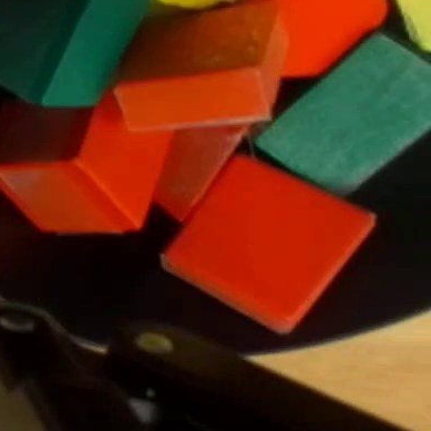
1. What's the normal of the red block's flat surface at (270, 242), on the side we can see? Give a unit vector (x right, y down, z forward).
x=-0.08, y=-0.30, z=-0.95
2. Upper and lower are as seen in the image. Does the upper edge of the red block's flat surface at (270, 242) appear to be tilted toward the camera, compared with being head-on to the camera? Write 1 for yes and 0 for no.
0
